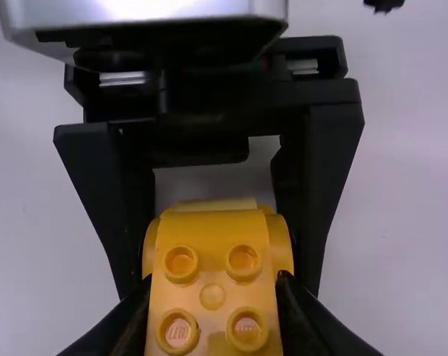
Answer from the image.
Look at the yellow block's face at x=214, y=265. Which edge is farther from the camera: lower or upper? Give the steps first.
Normal (right, down, forward): [-0.04, -0.63, -0.77]
Result: the upper edge
